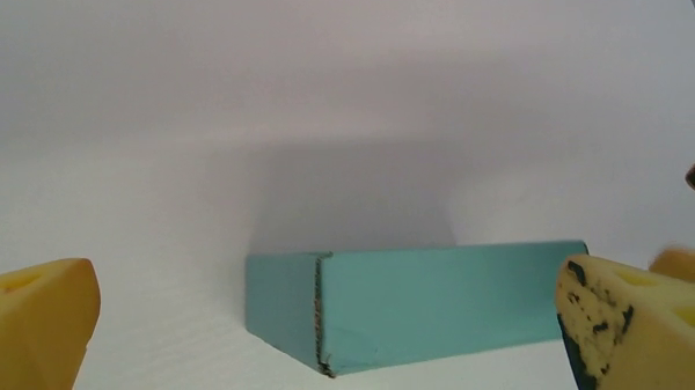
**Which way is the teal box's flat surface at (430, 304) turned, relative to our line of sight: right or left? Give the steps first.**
Normal (right, down, forward): [0.44, -0.15, -0.89]
Result: right

